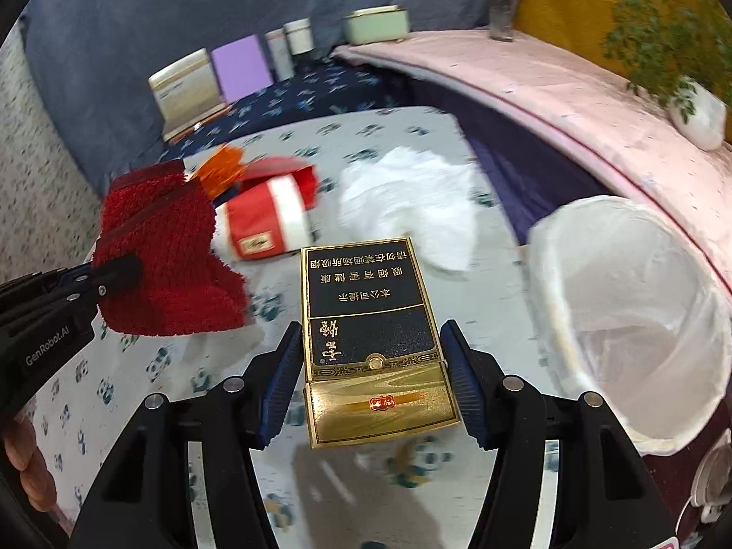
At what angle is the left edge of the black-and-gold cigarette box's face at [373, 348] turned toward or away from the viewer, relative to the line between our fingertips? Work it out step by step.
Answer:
Normal (right, down, forward): (-0.01, -0.58, -0.81)
Line between the fingertips: (1.00, 0.00, -0.02)
Result: 0 degrees
